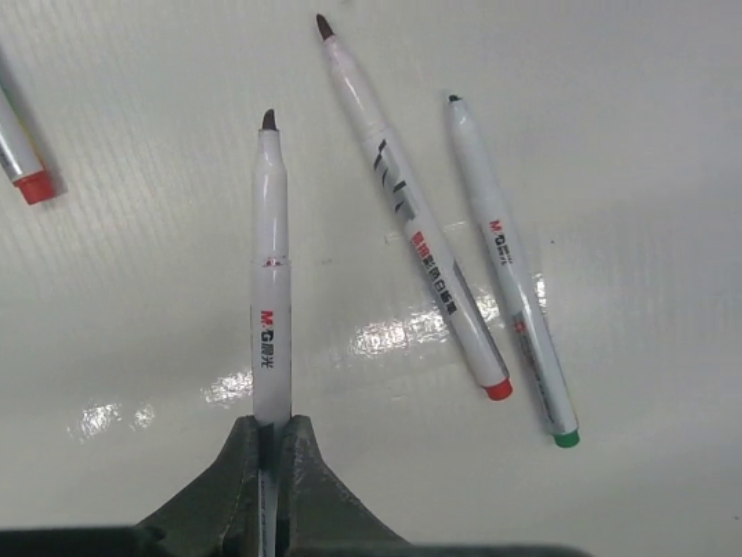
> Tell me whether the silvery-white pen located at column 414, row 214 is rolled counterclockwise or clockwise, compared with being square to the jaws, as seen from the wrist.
counterclockwise
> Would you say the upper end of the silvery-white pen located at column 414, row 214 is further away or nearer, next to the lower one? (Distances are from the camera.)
nearer
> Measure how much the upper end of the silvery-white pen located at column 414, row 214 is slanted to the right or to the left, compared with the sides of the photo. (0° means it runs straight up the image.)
to the left by 26°
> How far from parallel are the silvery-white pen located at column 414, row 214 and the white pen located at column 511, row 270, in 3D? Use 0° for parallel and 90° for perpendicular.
5°
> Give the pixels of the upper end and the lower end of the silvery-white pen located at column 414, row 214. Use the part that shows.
column 317, row 16 and column 503, row 398
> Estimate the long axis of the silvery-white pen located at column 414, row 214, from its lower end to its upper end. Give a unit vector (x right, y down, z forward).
x=-0.46, y=-0.86, z=-0.24
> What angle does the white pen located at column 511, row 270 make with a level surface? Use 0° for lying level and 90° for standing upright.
1°
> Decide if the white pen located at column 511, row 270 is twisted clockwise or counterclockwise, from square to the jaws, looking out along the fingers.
counterclockwise
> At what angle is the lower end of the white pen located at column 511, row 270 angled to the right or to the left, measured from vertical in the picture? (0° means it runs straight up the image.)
to the right by 19°
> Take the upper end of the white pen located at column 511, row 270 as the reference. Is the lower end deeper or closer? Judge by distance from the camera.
deeper
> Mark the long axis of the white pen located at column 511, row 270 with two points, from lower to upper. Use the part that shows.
column 570, row 446 and column 451, row 95
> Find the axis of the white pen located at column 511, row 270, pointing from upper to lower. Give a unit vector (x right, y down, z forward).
x=0.39, y=0.88, z=0.27
